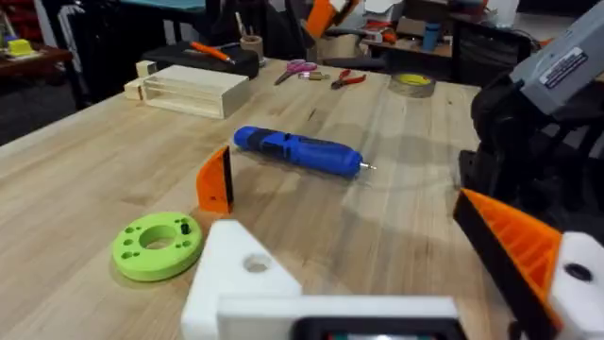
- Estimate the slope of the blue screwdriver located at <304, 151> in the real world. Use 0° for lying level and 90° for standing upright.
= 1°
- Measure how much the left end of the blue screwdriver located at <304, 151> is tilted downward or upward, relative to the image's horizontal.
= Up by 14°
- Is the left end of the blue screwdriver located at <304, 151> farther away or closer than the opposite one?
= Farther away
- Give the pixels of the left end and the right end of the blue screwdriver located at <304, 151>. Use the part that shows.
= <235, 133> and <374, 169>
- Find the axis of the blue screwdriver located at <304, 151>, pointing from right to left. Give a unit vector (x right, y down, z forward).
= [-0.90, -0.25, 0.36]
